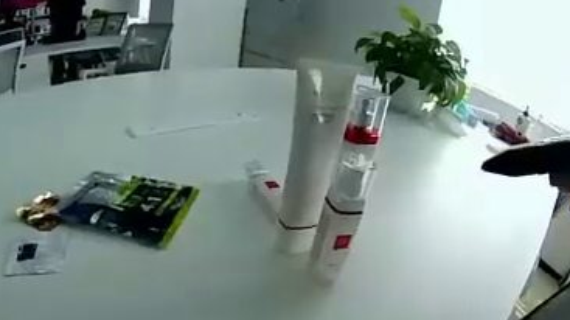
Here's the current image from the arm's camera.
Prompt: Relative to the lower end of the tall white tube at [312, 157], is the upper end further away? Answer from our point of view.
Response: nope

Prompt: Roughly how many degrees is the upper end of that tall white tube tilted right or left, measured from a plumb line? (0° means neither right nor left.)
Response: 0°

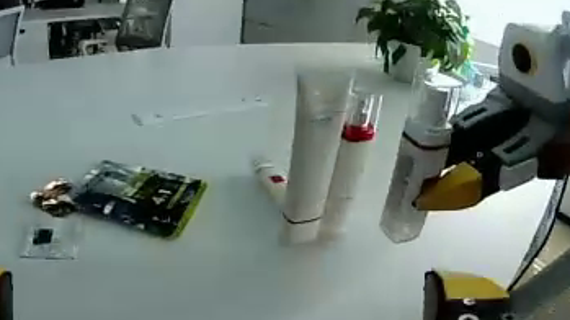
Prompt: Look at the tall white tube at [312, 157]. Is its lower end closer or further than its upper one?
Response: further

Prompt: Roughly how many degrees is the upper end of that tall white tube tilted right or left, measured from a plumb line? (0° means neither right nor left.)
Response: 1° left

